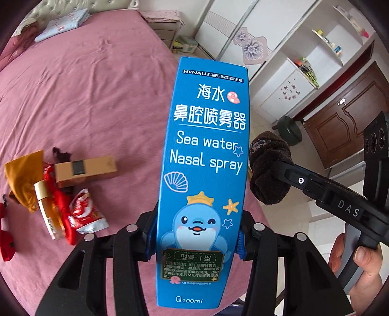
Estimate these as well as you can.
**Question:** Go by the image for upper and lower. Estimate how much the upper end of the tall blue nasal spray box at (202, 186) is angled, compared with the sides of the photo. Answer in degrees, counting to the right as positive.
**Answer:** 8

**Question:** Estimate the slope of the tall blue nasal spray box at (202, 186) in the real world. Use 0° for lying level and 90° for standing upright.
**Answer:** 22°

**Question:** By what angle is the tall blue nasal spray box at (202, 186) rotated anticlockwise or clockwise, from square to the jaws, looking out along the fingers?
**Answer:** 8° clockwise

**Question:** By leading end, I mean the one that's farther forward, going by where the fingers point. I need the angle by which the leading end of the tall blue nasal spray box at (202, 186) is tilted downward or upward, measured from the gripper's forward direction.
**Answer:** 71° upward

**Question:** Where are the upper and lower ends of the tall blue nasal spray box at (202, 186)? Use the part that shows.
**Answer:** (216, 59) and (182, 310)

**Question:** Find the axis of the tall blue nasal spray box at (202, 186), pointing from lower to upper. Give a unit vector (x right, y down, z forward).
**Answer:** (0.13, -0.99, 0.10)

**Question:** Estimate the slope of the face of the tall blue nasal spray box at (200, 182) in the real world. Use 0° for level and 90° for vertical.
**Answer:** 28°

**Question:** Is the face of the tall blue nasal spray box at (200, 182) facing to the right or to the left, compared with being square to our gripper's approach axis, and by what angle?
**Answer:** 2° to the right

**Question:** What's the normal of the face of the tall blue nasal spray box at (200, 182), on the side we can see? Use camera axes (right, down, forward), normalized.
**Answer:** (0.04, -0.09, -1.00)

